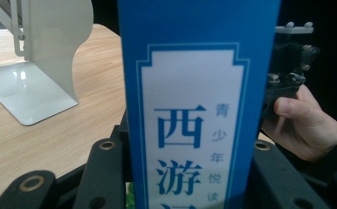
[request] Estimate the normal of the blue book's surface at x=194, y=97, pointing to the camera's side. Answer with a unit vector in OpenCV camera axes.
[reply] x=0.02, y=0.40, z=-0.92
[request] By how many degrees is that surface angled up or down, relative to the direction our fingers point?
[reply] down by 6 degrees
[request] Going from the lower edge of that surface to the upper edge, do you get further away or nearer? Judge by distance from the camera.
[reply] nearer
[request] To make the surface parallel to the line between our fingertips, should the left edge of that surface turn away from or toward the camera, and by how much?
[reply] turn it toward the camera by 3 degrees
